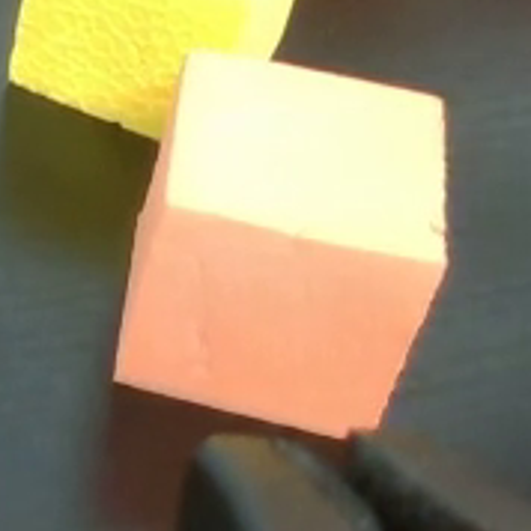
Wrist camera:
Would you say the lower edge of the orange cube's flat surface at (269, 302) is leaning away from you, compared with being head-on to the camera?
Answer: Yep
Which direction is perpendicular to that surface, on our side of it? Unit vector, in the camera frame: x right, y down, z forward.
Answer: [-0.10, 0.61, -0.78]
